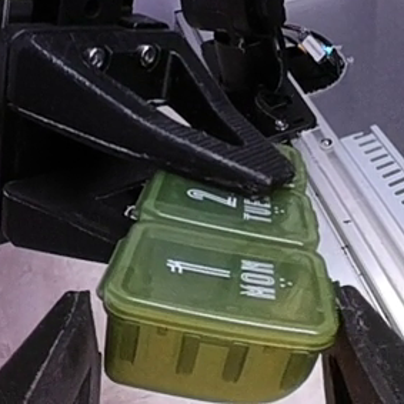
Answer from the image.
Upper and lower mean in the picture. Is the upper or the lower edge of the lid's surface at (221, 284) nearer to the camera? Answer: Lower.
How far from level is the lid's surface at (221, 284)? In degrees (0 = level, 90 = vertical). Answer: 28 degrees.
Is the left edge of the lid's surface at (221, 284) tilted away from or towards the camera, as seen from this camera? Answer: Towards.
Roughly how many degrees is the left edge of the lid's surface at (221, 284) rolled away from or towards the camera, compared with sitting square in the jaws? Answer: 12 degrees towards.
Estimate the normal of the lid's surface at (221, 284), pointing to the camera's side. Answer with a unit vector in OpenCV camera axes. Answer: (0.19, -0.84, -0.51)
